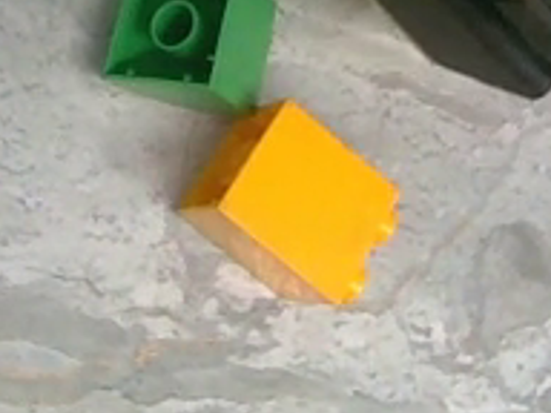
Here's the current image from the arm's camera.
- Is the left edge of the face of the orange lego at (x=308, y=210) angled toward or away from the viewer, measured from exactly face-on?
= toward
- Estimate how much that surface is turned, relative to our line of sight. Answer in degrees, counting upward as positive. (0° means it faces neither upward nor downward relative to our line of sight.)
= 1
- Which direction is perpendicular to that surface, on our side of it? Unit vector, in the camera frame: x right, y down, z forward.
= x=0.40, y=-0.01, z=-0.92
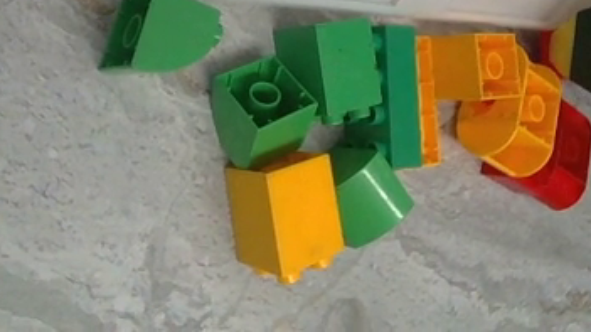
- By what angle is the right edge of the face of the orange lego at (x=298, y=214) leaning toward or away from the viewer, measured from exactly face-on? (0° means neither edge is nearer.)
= away by 34 deg
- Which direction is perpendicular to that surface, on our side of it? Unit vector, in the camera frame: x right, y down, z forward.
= x=0.55, y=0.09, z=-0.83
